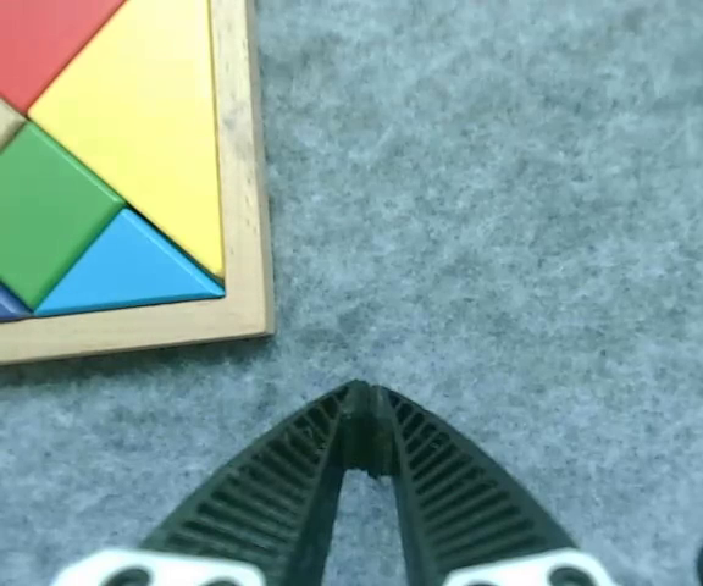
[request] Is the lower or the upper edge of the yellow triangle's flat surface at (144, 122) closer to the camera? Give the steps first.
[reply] Normal (right, down, forward): x=-0.15, y=-0.13, z=-0.98
Result: lower
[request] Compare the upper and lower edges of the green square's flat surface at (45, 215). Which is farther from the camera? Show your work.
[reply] Normal (right, down, forward): x=-0.13, y=-0.11, z=-0.99
Result: upper
